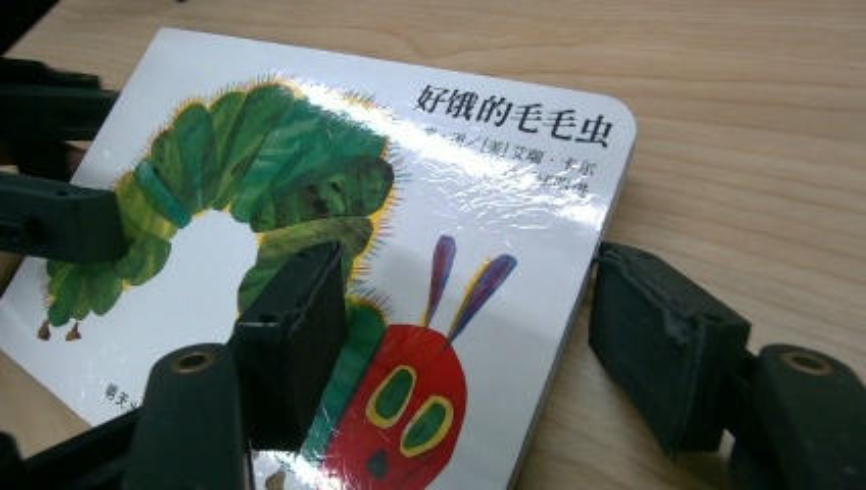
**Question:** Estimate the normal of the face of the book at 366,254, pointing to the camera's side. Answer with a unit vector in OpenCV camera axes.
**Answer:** [-0.35, -0.28, -0.90]

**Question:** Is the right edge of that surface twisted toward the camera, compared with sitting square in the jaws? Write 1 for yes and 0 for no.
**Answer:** 1

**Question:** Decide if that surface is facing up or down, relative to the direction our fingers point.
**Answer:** up

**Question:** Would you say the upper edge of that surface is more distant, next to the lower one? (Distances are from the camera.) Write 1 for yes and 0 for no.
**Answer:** 1

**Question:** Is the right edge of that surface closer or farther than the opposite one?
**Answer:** closer

